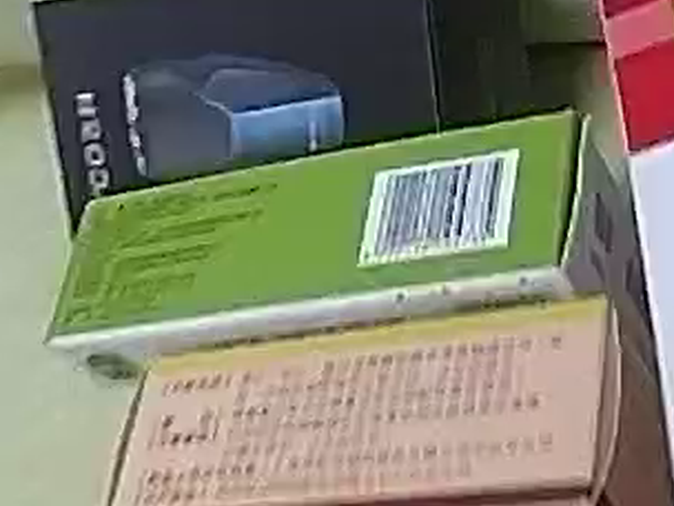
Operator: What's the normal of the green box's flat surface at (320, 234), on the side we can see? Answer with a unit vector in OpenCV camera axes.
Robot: x=-0.46, y=-0.56, z=-0.69
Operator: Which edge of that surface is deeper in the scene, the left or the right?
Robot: The left edge
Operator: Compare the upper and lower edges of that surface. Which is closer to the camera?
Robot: The lower edge
